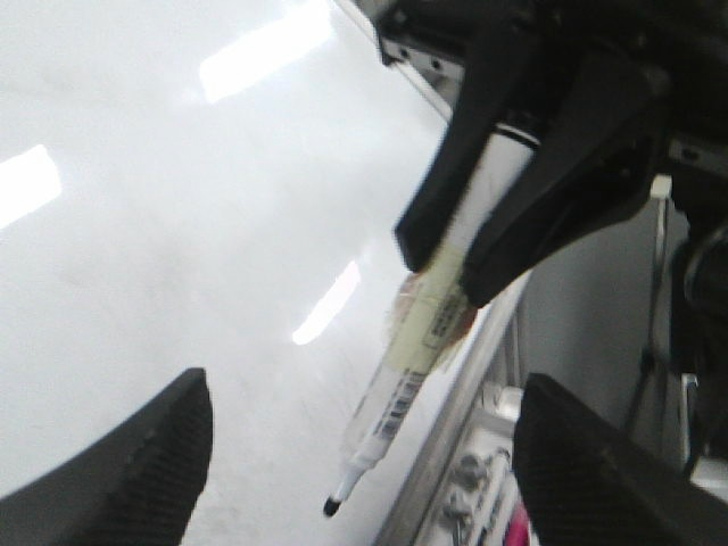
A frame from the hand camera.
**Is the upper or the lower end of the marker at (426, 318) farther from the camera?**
The lower end.

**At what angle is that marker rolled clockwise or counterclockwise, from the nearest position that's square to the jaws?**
21 degrees clockwise.

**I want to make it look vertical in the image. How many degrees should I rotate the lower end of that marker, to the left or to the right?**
Turn it 24 degrees to the right.

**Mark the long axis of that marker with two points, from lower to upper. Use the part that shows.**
(336, 521) and (512, 127)

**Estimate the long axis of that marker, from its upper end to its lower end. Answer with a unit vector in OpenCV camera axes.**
x=-0.39, y=0.91, z=0.18

